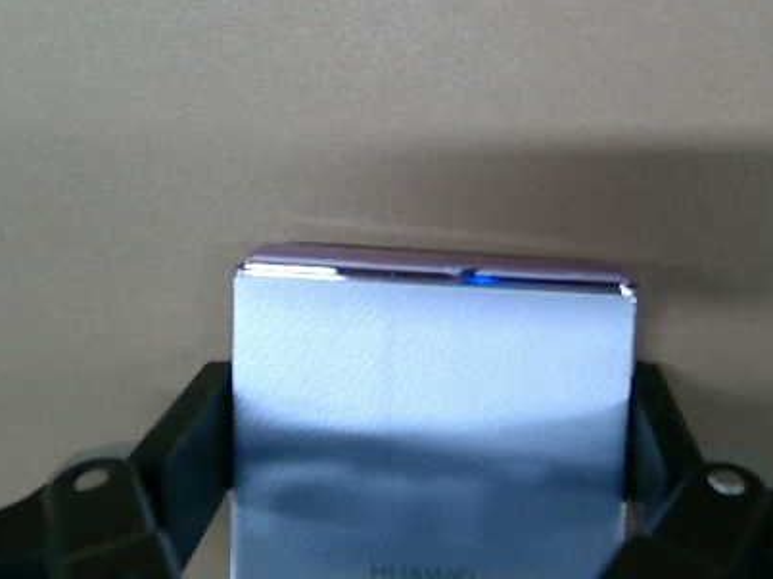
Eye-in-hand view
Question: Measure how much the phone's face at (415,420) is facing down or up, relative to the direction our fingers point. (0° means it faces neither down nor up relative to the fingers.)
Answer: 5° up.

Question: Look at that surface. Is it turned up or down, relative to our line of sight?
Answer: Down.

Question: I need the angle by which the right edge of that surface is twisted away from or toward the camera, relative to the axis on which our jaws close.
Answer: 2° toward the camera.

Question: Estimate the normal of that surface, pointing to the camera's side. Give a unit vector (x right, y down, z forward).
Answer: (-0.15, 0.25, -0.96)

